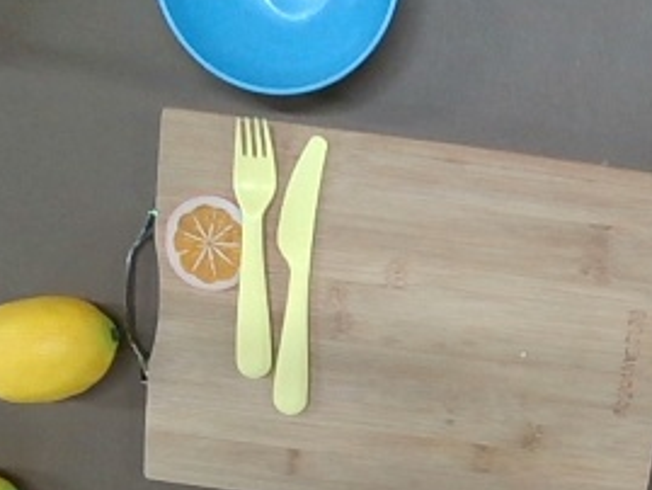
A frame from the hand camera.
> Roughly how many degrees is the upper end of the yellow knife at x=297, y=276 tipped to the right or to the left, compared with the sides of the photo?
To the right by 3 deg.
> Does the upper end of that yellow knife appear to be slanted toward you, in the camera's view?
Yes.
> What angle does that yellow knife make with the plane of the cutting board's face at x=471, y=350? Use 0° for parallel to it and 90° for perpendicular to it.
0 deg.
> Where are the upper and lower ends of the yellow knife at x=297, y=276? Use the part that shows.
x=304, y=135 and x=290, y=413
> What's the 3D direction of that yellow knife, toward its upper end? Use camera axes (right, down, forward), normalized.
[0.06, -0.99, -0.11]
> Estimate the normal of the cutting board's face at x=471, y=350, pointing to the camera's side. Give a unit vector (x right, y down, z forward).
[-0.17, 0.10, -0.98]
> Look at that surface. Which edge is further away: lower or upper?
The lower edge.
